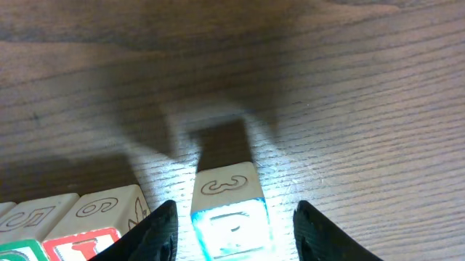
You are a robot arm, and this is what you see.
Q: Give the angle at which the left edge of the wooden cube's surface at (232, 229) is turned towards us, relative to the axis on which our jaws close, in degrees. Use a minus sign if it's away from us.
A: 5
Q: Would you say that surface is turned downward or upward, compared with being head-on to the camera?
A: Down.
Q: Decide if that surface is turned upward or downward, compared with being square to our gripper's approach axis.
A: Up.
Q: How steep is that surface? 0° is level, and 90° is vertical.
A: 2 deg.
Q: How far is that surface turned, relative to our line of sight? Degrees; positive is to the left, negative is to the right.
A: -5
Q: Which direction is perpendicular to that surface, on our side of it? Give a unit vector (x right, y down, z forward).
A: (0.07, 0.29, -0.95)
